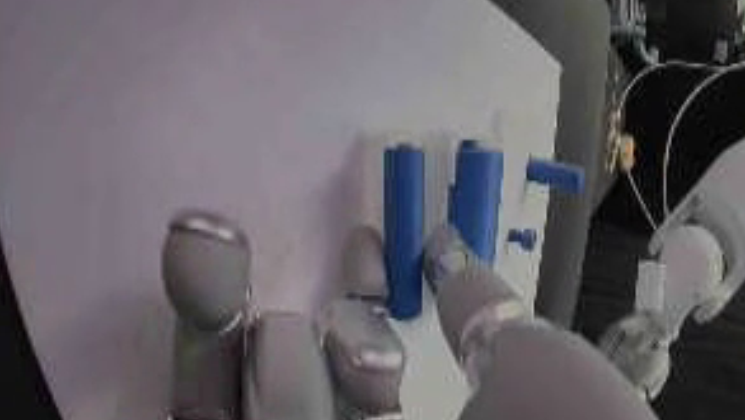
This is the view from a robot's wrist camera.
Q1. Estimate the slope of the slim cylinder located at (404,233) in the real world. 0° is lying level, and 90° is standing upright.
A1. 1 degree

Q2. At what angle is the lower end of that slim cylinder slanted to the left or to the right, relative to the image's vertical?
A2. 0 degrees

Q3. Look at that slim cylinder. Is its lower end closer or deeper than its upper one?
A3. Deeper

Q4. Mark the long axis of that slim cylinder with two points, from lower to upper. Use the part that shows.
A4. (404,319) and (404,146)

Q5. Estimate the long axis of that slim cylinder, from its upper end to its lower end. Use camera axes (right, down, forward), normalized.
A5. (0.03, 0.99, 0.16)

